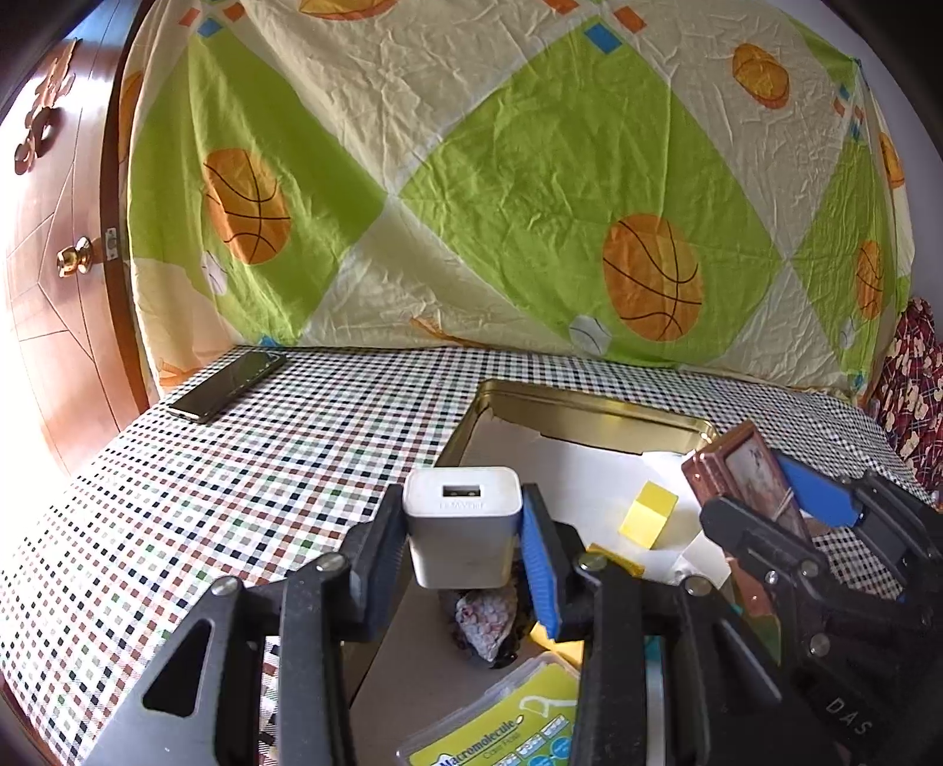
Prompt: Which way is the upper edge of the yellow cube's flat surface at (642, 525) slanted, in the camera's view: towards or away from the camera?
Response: Towards

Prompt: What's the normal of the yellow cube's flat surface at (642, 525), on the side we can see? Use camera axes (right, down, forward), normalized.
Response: x=-0.68, y=0.21, z=-0.70

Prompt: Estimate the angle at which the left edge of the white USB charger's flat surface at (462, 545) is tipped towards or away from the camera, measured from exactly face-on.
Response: Towards by 1 degree

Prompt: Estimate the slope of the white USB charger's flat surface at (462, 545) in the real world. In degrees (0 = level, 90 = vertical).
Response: 86 degrees

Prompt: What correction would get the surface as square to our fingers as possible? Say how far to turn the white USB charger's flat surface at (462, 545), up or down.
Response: Turn it up by 18 degrees

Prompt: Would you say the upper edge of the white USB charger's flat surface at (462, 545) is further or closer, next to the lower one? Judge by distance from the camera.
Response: Closer

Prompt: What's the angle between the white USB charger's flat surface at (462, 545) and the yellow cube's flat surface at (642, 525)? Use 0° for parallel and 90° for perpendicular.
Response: 47 degrees

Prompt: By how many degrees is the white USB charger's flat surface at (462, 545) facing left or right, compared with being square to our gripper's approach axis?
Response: 0 degrees

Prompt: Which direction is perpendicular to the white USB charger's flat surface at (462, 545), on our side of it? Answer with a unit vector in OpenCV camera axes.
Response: x=0.03, y=0.50, z=-0.86

